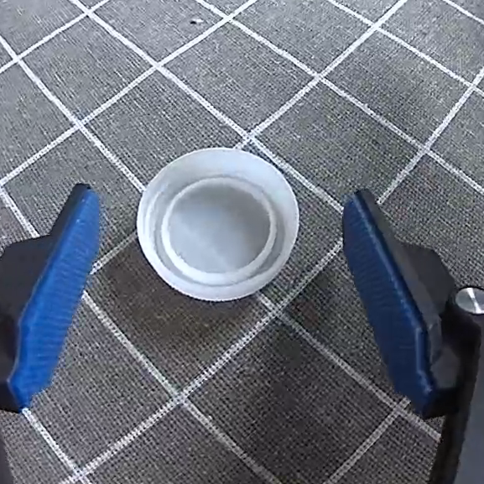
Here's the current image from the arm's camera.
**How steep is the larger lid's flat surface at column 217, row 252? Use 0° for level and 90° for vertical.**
28 degrees

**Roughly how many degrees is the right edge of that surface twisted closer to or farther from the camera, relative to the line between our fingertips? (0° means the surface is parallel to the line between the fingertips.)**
Closer to the camera by 7 degrees

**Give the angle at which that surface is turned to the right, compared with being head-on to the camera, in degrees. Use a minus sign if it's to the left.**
-6

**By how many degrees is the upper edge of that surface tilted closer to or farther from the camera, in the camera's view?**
Closer to the camera by 8 degrees

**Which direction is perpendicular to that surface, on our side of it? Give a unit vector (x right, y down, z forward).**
x=-0.06, y=0.12, z=-0.99

